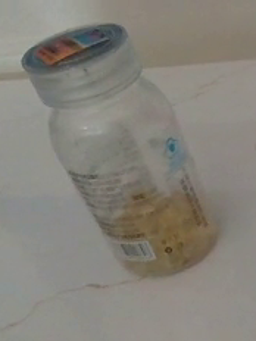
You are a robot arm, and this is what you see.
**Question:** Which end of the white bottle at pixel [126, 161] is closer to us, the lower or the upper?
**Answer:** Upper

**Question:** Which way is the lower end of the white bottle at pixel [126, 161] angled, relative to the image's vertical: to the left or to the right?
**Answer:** Right

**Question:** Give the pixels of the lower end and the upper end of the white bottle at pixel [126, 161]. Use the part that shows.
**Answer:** [177, 271] and [66, 31]

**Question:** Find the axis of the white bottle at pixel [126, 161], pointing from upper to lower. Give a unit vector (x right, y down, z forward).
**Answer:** x=0.36, y=0.86, z=0.36

